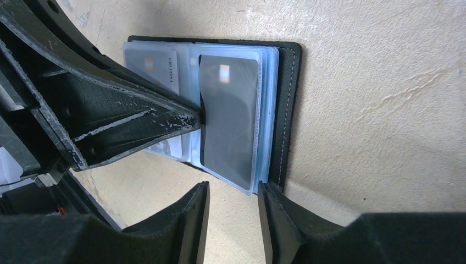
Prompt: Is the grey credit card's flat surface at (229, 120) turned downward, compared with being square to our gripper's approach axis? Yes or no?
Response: no

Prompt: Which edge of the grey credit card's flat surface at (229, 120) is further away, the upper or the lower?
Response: lower

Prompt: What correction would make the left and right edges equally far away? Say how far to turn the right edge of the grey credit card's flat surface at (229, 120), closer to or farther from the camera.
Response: turn it 41 degrees farther from the camera

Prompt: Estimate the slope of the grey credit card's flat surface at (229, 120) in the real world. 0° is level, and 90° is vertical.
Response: 4 degrees

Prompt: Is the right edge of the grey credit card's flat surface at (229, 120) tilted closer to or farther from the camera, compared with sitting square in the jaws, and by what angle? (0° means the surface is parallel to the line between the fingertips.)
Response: 39 degrees closer

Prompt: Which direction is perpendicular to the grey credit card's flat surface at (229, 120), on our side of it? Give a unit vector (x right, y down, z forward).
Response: [-0.63, 0.26, -0.73]

